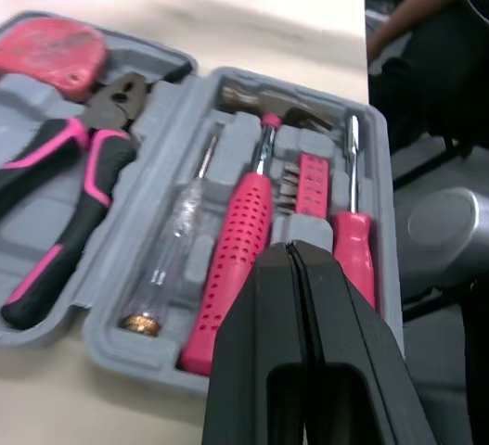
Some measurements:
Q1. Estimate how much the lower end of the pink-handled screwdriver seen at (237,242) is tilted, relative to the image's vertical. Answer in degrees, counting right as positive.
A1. -19

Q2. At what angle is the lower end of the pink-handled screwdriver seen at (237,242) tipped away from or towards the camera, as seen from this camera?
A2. 42° towards.

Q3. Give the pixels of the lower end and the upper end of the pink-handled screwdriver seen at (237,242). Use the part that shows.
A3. (192,372) and (279,117)

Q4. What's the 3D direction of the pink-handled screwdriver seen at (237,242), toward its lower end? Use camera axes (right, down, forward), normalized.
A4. [-0.25, 0.73, -0.64]

